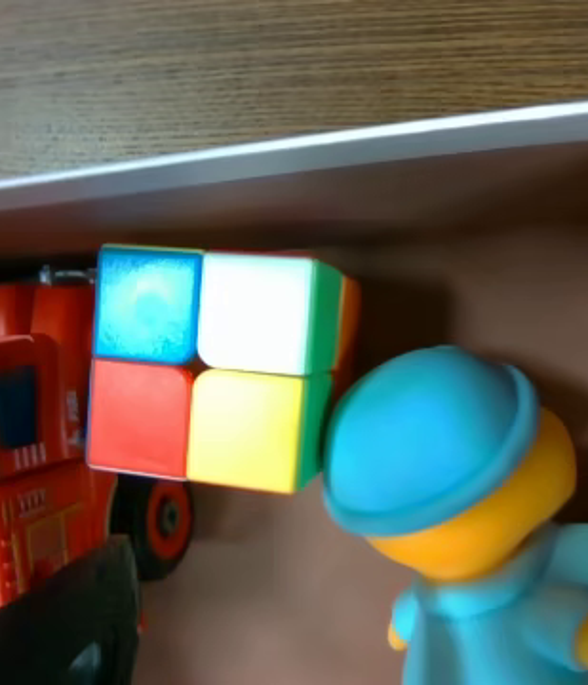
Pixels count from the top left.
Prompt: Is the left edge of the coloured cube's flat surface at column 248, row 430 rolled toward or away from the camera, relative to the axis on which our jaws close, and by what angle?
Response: 7° away.

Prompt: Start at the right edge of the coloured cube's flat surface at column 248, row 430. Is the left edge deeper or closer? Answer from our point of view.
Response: Deeper.

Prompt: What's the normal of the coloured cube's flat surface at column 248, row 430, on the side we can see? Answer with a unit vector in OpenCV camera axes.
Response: [-0.26, 0.04, -0.97]

